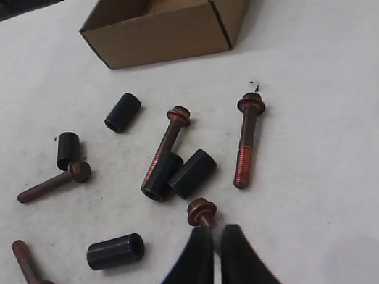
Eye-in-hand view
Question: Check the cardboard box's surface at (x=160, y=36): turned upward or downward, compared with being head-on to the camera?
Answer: down

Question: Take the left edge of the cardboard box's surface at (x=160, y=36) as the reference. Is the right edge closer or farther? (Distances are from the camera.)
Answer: closer

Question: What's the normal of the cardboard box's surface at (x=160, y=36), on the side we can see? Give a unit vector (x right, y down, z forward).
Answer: x=-0.24, y=0.82, z=-0.51

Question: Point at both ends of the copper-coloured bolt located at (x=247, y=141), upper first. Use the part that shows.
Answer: (x=253, y=92) and (x=240, y=188)

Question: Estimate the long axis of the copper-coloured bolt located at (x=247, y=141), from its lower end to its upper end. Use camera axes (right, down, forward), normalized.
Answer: x=0.20, y=-0.80, z=0.56

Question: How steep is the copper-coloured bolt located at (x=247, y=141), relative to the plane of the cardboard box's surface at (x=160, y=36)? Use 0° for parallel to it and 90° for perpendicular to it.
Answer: 86 degrees

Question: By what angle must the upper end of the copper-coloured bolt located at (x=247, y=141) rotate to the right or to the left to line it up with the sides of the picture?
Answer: turn it 8 degrees left

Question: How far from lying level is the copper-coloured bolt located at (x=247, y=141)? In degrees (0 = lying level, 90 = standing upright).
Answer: 1 degree

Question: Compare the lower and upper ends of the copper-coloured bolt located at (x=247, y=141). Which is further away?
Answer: upper

